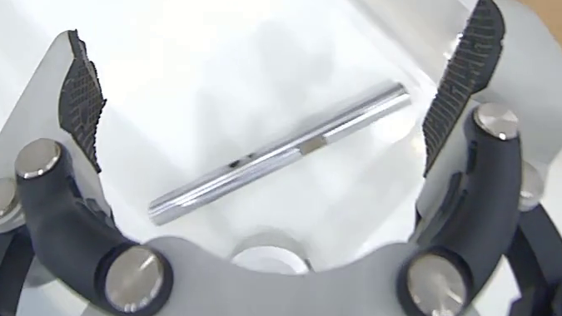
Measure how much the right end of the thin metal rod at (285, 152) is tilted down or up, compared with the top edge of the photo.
Up by 26°.
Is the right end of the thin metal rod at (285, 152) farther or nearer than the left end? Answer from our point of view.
Nearer.
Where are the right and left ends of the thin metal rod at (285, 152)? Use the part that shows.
(407, 92) and (148, 216)
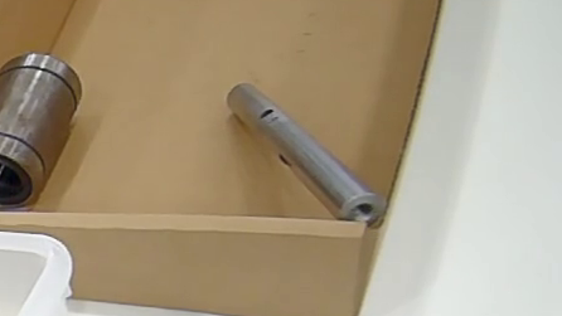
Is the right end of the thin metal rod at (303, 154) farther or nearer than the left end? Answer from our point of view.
Nearer.
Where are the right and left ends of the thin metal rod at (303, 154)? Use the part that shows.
(374, 225) and (233, 88)
